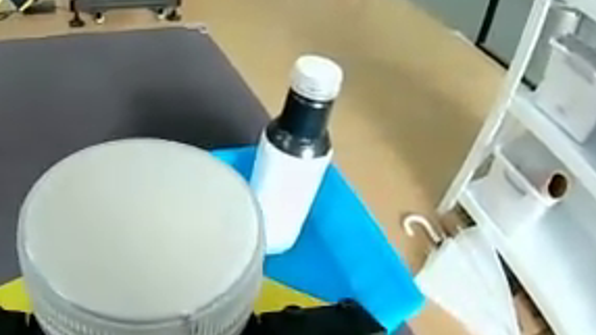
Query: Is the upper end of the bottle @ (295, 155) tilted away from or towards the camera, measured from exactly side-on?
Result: Towards.
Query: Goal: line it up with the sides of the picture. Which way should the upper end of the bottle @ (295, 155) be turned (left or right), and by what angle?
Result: Turn it left by 13 deg.
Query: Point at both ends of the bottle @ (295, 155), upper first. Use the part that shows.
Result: (315, 55) and (270, 253)
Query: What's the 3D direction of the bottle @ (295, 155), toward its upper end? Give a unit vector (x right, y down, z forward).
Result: x=0.19, y=-0.82, z=-0.53
